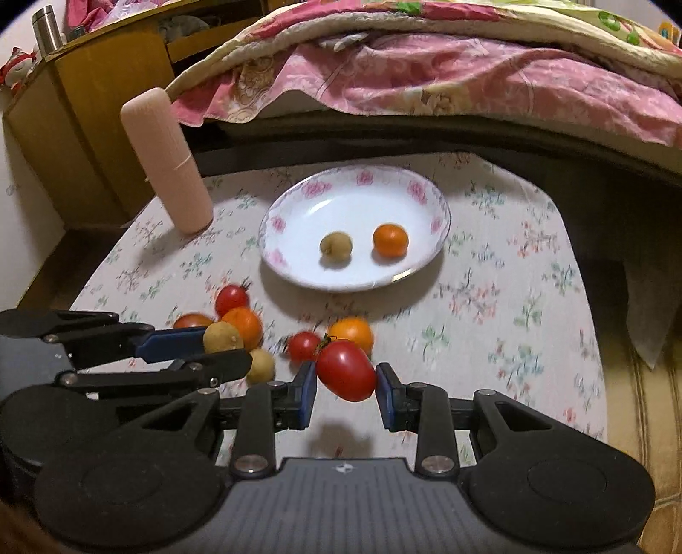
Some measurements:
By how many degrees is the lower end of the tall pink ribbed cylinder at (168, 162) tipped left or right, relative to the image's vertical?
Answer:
24 degrees right.
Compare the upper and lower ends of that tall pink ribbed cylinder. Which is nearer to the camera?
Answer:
The upper end.
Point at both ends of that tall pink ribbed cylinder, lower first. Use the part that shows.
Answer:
(201, 229) and (140, 94)
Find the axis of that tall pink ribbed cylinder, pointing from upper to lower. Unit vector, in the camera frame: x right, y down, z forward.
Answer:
[0.12, 0.65, 0.75]
